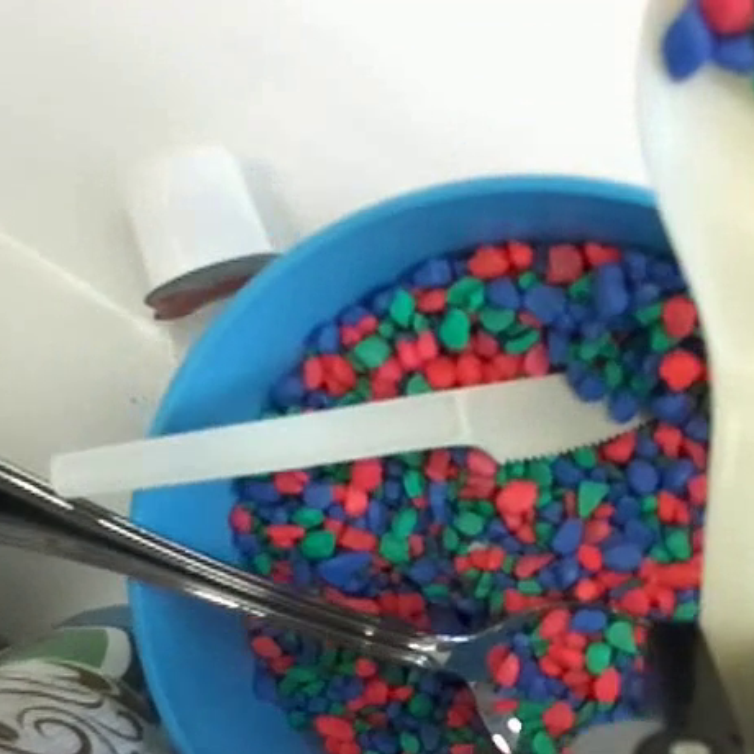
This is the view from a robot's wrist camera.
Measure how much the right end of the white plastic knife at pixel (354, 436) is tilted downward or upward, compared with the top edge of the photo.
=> 7° up
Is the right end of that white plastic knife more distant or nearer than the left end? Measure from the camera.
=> more distant
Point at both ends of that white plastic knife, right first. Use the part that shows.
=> (641, 401) and (50, 472)
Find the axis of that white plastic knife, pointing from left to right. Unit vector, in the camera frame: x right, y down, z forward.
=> (0.98, -0.11, 0.19)
